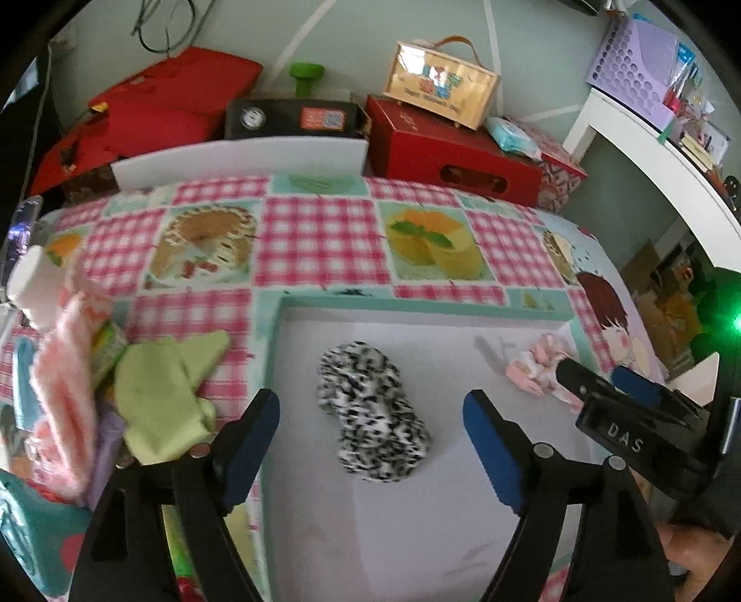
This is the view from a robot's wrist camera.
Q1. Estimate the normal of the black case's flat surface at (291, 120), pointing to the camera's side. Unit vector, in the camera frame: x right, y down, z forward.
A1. x=0.32, y=0.57, z=-0.76

